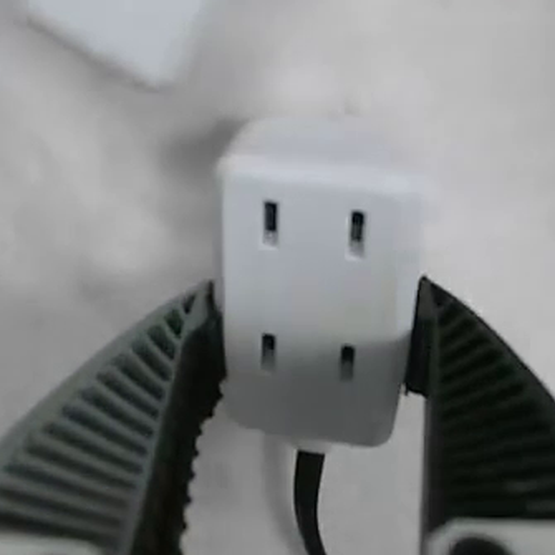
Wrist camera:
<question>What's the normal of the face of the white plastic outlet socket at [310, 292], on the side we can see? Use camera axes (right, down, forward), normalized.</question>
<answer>[-0.24, 0.50, -0.84]</answer>
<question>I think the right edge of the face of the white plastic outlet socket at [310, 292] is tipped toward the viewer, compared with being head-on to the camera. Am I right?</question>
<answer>yes</answer>
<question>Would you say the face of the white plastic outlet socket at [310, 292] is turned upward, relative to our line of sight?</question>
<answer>no</answer>
